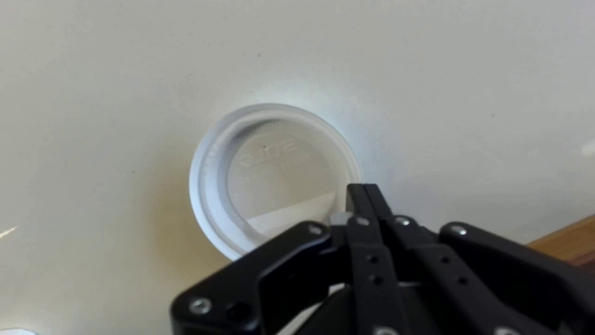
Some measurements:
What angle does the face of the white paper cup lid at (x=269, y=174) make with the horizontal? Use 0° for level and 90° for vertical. 0°.
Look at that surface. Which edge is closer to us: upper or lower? The upper edge.
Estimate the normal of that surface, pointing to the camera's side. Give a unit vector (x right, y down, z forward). [-0.01, 0.29, -0.96]
